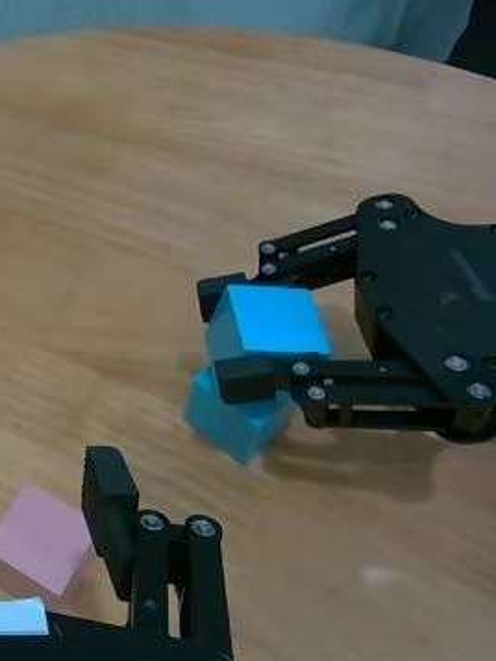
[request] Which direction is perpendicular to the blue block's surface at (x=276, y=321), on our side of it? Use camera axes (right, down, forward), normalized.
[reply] (0.27, -0.64, -0.72)
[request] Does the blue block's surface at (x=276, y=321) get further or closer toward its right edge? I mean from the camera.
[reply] further
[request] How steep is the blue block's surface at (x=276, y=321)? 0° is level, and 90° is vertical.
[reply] 6°
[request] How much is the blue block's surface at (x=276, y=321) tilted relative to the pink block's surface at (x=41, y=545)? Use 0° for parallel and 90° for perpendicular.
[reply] 5°
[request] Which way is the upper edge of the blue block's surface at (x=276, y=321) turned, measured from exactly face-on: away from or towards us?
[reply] away
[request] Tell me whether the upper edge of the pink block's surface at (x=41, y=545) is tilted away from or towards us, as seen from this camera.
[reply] away
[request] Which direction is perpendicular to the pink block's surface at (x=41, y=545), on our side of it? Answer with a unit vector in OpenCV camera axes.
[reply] (0.20, -0.61, -0.77)
